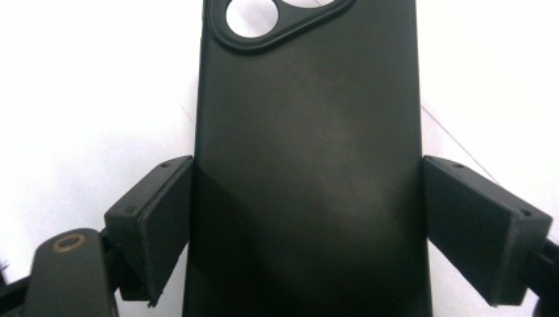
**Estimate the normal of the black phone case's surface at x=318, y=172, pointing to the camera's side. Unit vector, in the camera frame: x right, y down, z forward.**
[0.01, -0.11, -0.99]

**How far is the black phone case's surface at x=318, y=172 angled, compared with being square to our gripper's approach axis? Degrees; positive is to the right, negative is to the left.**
0

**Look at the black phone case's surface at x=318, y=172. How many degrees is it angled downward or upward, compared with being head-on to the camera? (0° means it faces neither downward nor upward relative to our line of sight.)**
3° upward.

